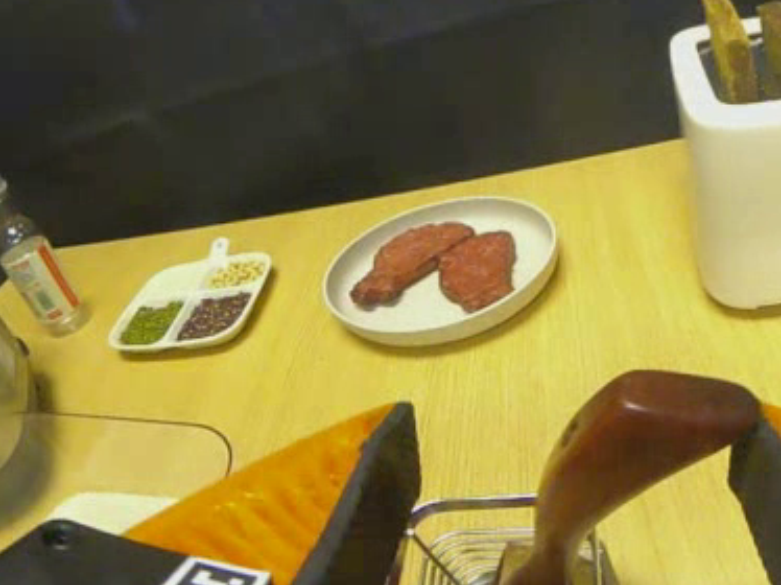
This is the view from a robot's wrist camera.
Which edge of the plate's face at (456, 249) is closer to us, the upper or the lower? lower
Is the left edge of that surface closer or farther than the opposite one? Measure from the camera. farther
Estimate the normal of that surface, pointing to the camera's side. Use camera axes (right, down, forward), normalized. (-0.37, -0.74, -0.56)
